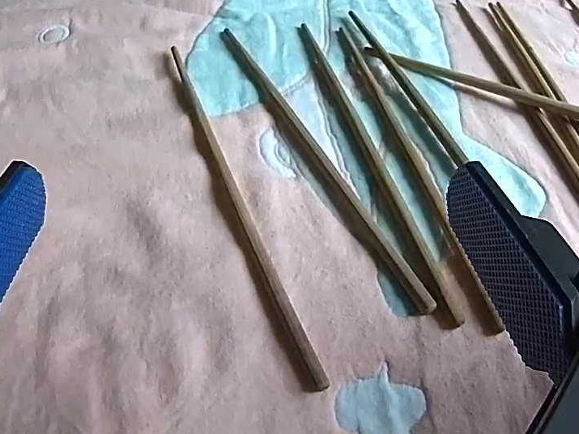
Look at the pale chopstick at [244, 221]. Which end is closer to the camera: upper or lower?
the lower end

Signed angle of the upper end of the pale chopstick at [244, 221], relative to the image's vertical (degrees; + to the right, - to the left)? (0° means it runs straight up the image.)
-24

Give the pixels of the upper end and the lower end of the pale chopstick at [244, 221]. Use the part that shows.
[171, 47] and [323, 389]

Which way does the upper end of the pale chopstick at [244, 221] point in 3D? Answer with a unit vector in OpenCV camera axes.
(-0.39, -0.77, 0.50)

